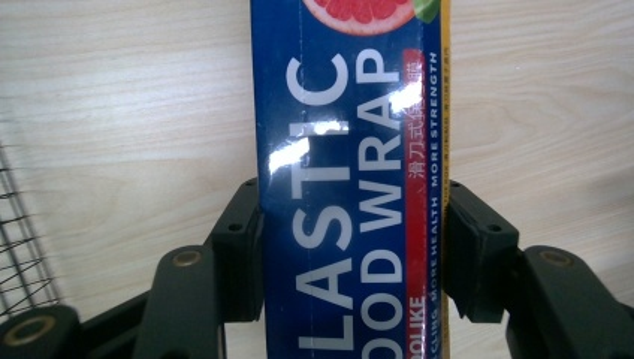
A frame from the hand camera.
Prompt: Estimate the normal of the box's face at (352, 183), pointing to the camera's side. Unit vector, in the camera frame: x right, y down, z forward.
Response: (-0.08, 0.07, -0.99)

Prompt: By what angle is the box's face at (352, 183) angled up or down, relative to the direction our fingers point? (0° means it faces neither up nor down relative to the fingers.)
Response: Up by 13°

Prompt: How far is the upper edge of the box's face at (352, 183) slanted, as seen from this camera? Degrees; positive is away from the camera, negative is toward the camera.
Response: -5

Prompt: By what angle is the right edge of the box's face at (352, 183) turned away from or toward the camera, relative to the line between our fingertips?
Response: Toward by 4°

